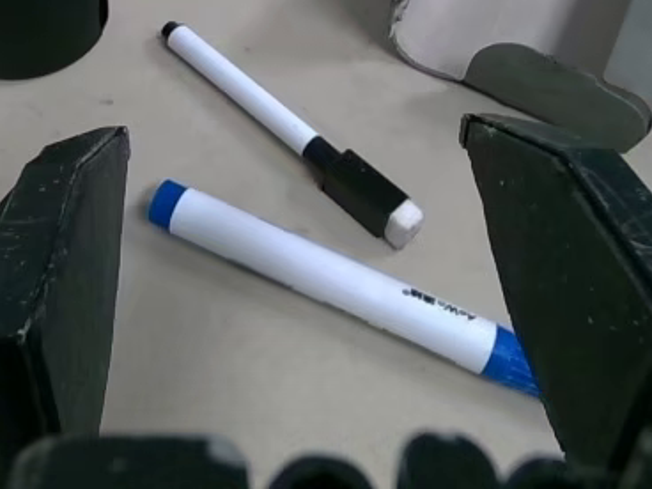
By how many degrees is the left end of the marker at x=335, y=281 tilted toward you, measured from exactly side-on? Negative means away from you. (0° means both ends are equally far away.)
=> 0
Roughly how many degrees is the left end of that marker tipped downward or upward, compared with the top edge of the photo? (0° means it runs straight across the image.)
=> up by 24 degrees
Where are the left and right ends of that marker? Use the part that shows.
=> x=153, y=198 and x=543, y=375
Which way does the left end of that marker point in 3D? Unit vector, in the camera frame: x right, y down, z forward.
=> [-0.92, -0.39, 0.04]
